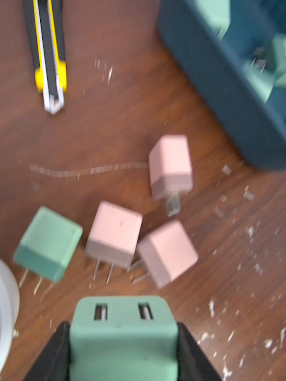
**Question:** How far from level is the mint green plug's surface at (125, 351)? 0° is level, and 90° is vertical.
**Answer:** 13 deg

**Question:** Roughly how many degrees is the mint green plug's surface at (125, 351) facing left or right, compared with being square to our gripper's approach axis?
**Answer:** Right by 3 deg

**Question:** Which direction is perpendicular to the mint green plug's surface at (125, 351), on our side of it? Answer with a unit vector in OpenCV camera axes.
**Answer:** [0.15, 0.00, -0.99]

